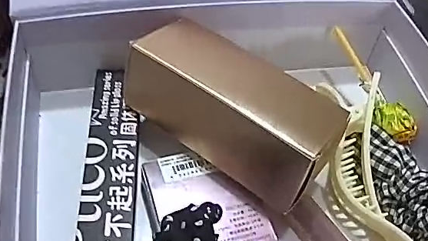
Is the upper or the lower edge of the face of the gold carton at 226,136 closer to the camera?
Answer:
Upper
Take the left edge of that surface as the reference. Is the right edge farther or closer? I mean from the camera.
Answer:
Closer
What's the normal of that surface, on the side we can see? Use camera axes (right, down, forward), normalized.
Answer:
x=-0.56, y=0.42, z=-0.72
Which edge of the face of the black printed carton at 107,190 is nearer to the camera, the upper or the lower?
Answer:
Lower
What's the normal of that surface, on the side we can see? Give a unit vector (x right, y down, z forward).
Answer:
x=0.11, y=-0.62, z=-0.78
